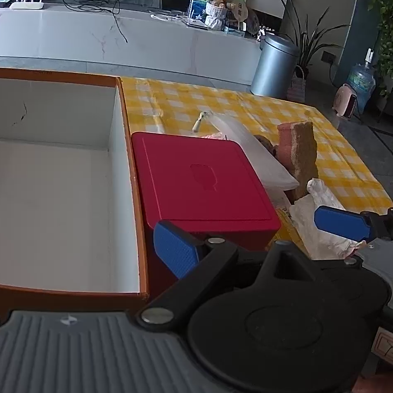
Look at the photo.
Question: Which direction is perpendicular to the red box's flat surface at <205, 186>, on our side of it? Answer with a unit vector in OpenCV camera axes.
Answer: (0.32, -0.67, -0.67)

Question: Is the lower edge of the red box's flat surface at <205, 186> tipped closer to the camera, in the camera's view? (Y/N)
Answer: Y

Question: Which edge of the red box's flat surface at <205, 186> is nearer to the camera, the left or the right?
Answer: left

